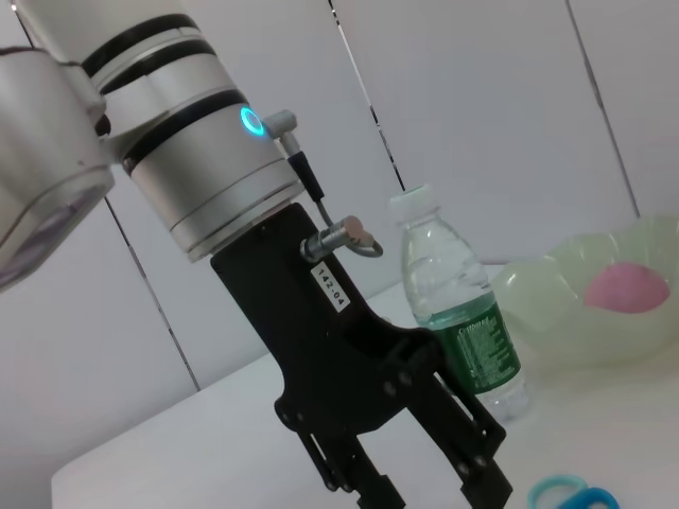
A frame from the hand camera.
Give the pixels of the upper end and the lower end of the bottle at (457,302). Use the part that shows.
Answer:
(402,193) and (515,417)
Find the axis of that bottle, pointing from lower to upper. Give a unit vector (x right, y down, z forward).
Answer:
(-0.45, -0.89, -0.02)
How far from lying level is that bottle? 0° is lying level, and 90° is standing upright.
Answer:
82°
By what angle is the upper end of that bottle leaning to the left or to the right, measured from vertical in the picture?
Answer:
27° to the left
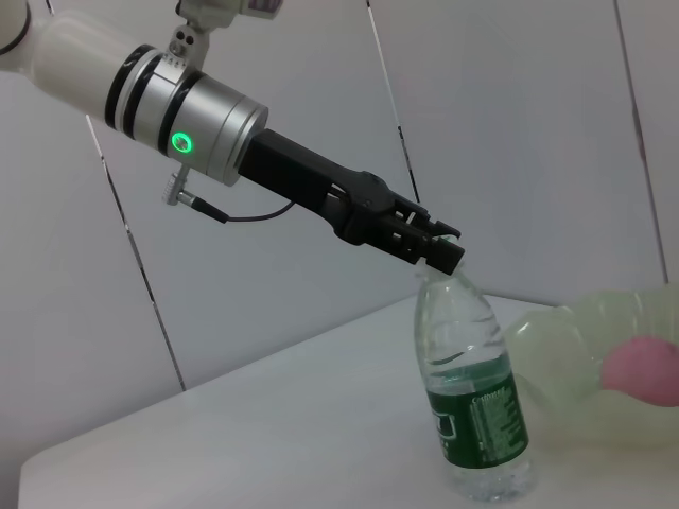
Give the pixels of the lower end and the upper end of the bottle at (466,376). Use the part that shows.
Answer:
(501,502) and (434,262)
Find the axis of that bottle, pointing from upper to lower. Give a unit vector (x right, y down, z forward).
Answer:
(0.27, 0.96, 0.06)
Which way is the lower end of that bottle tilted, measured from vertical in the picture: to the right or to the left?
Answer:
to the right
